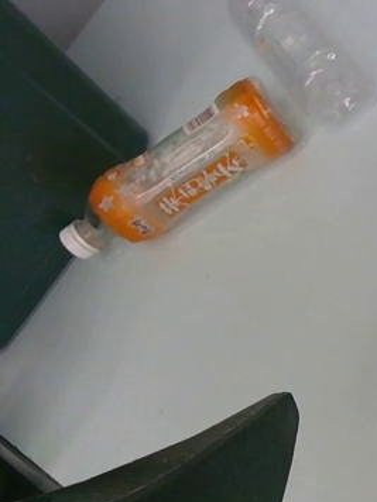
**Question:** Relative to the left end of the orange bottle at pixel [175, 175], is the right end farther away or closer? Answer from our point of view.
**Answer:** Closer

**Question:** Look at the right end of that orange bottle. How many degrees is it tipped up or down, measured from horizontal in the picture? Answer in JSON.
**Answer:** {"direction": "up", "degrees": 35}

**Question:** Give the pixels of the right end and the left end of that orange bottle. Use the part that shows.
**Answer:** [275, 106] and [68, 249]

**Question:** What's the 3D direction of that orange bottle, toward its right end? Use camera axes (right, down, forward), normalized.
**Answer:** (0.76, -0.58, -0.31)

